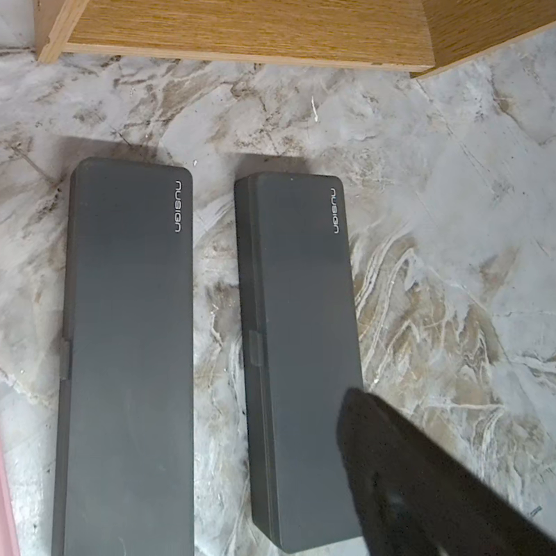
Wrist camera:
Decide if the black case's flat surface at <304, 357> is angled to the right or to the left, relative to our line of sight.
Right

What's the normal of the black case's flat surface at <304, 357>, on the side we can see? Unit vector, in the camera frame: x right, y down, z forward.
[0.59, 0.01, -0.81]

